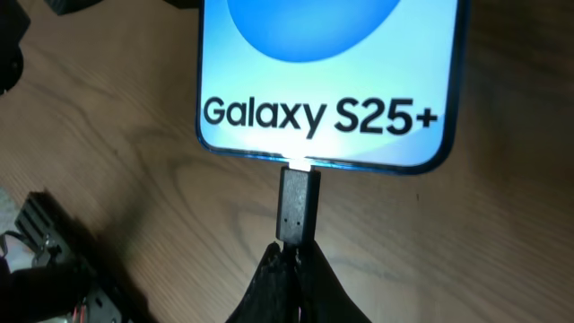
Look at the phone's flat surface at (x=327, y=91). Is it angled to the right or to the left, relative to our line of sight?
to the left
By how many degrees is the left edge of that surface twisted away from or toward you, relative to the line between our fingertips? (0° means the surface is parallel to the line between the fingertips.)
away from me by 22°
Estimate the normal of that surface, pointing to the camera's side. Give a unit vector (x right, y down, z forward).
[-0.38, 0.08, -0.92]
